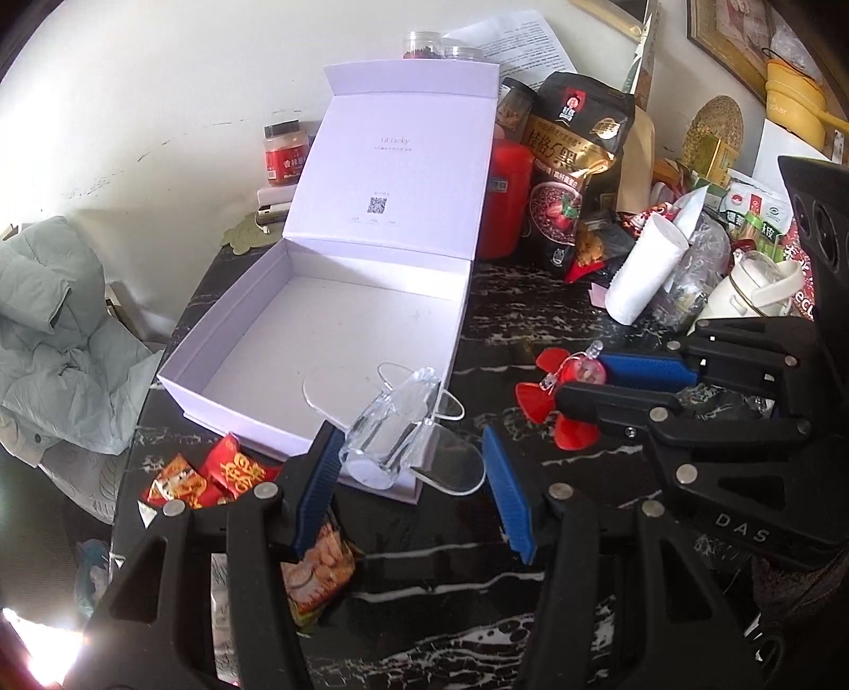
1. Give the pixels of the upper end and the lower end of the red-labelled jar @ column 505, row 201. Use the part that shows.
column 514, row 141 and column 494, row 261
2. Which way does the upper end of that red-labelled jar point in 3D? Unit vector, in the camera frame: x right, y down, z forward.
(0.05, -0.69, -0.72)
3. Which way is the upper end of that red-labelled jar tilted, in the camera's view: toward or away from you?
toward
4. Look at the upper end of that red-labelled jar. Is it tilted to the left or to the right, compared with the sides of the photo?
right
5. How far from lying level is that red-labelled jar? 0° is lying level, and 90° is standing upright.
89 degrees
